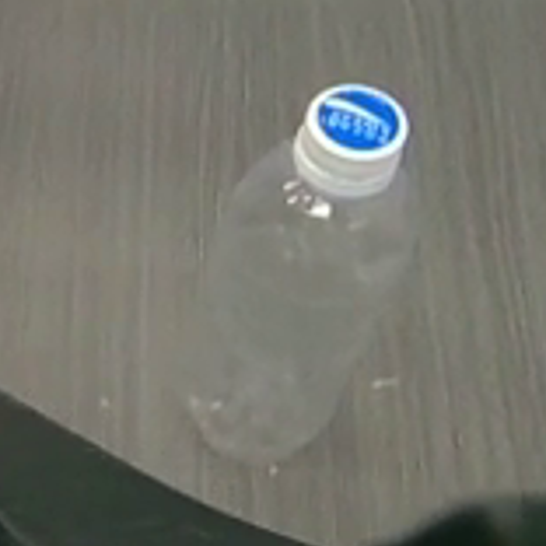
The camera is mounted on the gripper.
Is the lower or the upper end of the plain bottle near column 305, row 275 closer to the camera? the upper end
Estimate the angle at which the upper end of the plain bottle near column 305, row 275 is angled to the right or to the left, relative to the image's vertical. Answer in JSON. {"direction": "right", "degrees": 20}
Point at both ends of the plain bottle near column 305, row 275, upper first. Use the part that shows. column 373, row 88 and column 238, row 460
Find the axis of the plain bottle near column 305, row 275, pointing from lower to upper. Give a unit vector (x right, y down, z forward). (0.19, -0.58, -0.79)
